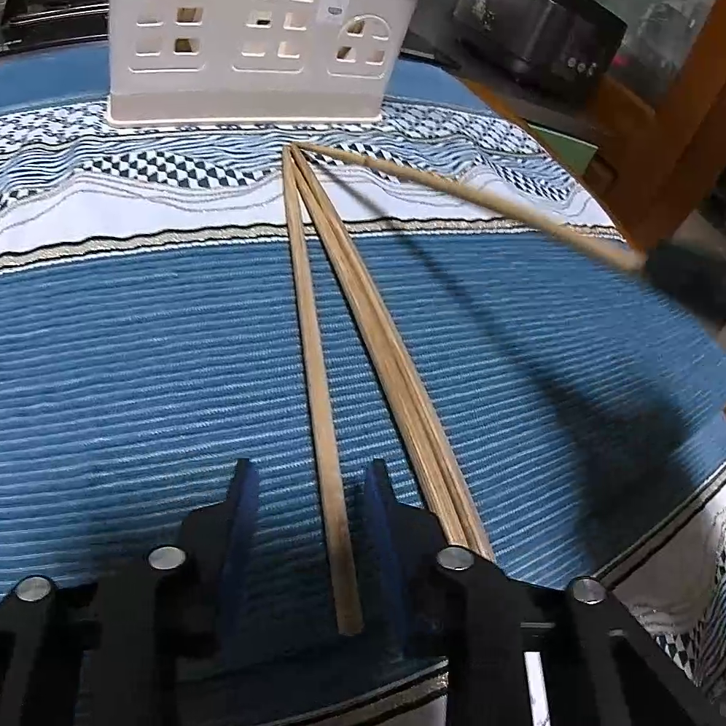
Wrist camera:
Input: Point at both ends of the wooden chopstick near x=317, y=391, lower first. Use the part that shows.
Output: x=351, y=635 and x=283, y=146
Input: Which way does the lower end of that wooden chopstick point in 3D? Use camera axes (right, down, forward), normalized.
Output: (0.17, 0.84, -0.51)
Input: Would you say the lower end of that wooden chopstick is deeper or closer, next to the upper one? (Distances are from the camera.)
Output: closer
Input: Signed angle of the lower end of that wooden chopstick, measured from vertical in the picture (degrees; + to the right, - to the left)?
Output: 8
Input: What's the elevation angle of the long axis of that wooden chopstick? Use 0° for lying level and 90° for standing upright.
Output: 0 degrees
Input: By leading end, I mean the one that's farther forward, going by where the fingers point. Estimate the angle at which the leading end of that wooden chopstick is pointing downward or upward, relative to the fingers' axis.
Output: up by 42 degrees
